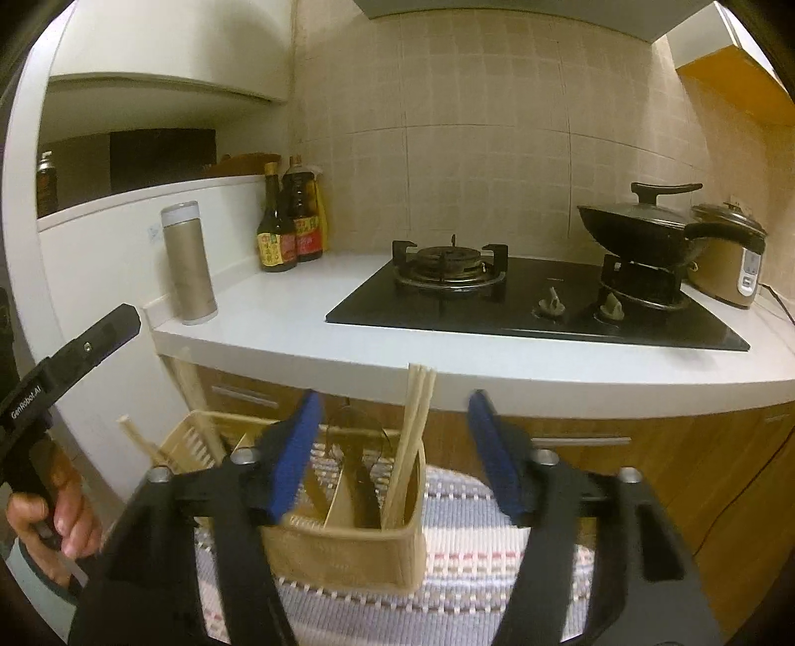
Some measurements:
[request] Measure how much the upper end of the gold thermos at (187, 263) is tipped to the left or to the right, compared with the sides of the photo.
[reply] Left by 11 degrees
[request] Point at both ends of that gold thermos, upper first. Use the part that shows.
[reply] (178, 203) and (202, 322)
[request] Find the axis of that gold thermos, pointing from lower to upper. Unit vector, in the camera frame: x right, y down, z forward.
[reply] x=-0.04, y=-0.91, z=-0.41
